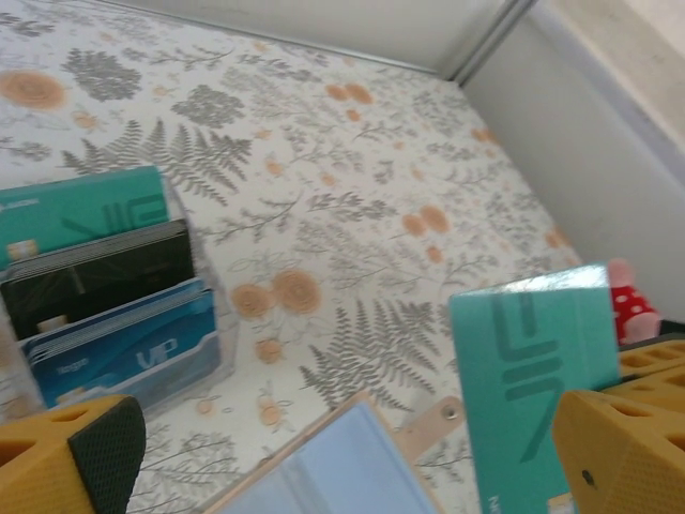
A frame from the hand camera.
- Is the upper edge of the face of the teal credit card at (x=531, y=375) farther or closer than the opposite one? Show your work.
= Normal (right, down, forward): x=0.15, y=0.09, z=-0.99
Result: closer
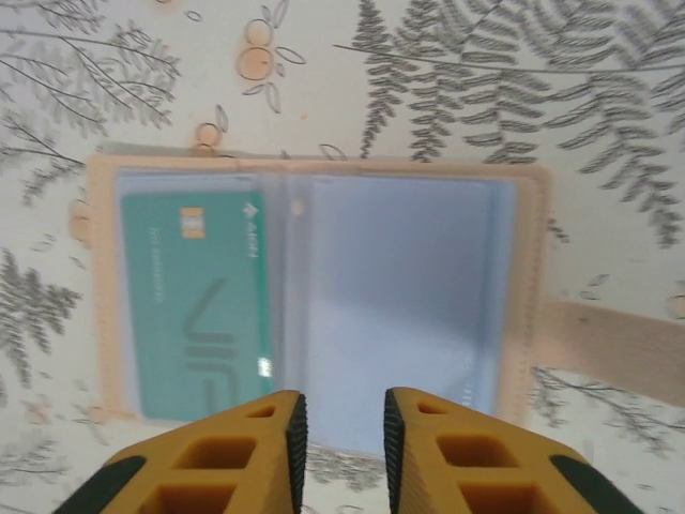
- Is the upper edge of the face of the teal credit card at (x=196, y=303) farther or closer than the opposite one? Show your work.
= Normal (right, down, forward): x=-0.19, y=0.15, z=-0.97
Result: closer
